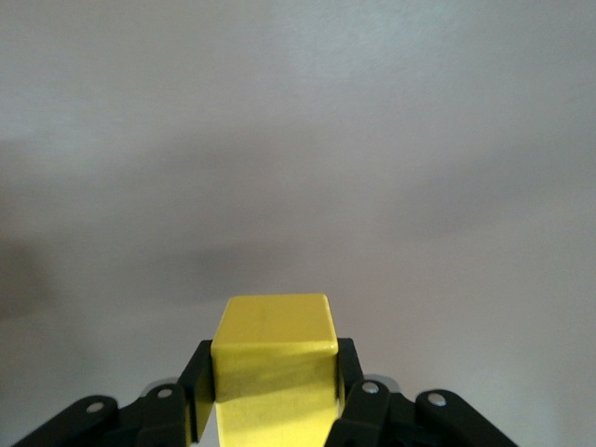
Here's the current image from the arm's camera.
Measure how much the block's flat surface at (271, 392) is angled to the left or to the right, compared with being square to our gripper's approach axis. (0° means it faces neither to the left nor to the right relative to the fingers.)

left by 2 degrees

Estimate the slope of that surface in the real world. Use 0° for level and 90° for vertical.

13 degrees

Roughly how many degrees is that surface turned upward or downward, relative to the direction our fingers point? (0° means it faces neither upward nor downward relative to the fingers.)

down by 2 degrees

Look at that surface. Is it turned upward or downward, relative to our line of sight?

down

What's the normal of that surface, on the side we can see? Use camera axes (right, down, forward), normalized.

x=-0.03, y=0.14, z=-0.99

